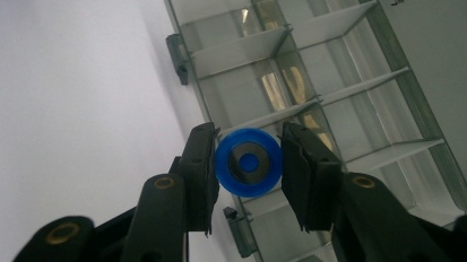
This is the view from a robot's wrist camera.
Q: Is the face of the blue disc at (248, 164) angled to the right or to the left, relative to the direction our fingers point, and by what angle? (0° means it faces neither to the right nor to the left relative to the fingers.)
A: Left by 3°.
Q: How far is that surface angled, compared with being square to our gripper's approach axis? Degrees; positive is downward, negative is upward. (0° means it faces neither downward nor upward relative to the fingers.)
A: -18
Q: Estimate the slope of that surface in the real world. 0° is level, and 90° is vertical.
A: 11°.
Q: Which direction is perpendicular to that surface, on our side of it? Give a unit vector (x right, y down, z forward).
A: x=-0.01, y=0.01, z=-1.00
